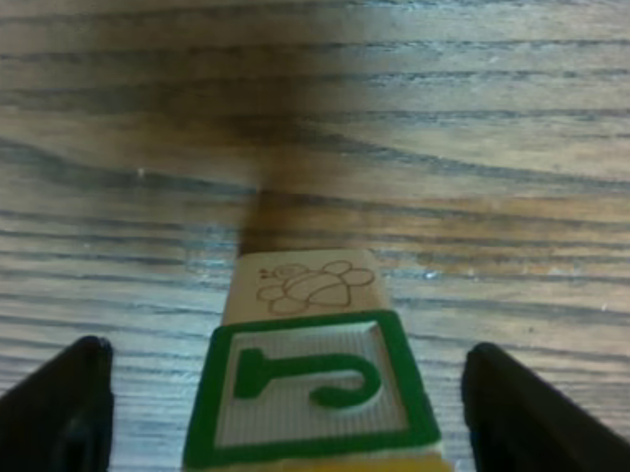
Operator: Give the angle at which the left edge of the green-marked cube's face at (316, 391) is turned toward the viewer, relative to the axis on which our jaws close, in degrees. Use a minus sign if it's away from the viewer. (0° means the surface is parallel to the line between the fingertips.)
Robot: -5
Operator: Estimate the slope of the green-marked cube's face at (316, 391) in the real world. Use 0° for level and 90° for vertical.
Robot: 88 deg
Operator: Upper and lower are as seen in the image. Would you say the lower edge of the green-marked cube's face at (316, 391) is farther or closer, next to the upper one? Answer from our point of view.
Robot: Closer
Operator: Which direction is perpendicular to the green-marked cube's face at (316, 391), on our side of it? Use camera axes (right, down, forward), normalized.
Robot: x=-0.08, y=-0.91, z=-0.40
